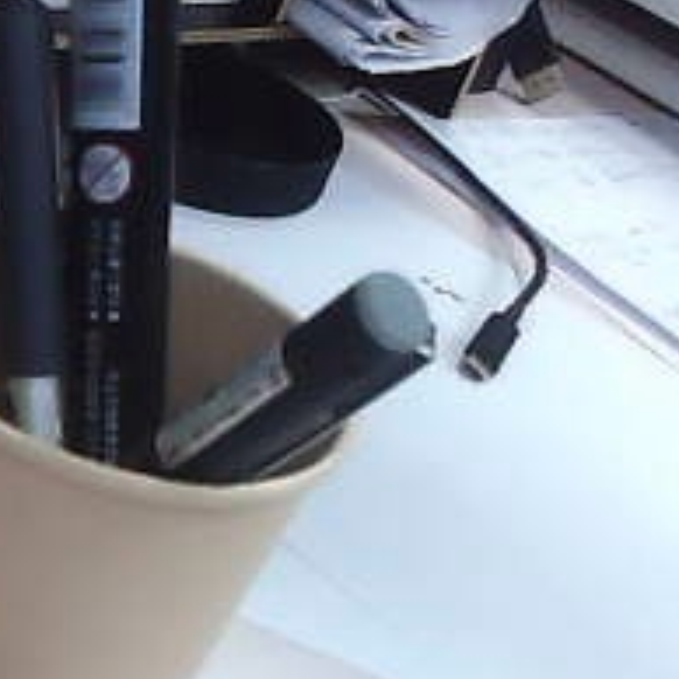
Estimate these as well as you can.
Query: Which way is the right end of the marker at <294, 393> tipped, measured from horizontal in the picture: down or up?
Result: up
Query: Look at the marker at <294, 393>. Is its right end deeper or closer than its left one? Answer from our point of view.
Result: closer
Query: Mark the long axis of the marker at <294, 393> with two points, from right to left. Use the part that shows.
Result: <425, 302> and <168, 480>
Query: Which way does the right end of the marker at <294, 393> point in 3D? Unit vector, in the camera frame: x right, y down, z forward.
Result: (0.72, -0.51, -0.47)
